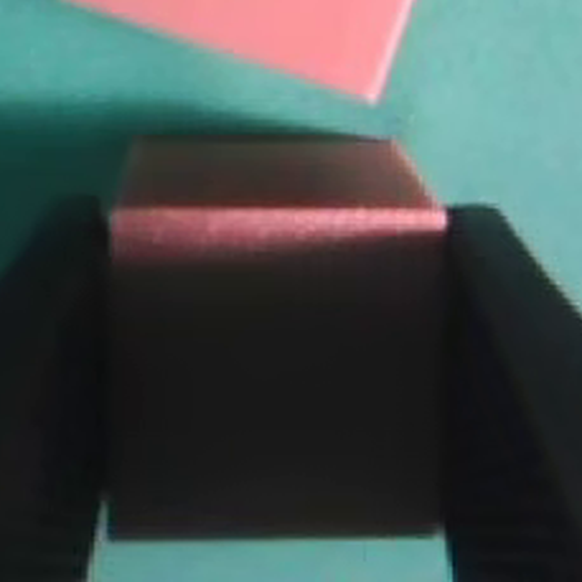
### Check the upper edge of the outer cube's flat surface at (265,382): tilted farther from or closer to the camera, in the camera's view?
Closer

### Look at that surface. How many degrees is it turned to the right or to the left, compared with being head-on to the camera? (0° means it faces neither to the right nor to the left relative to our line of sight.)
Right by 3°

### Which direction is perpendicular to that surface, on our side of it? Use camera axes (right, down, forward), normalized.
[0.06, 0.33, -0.94]

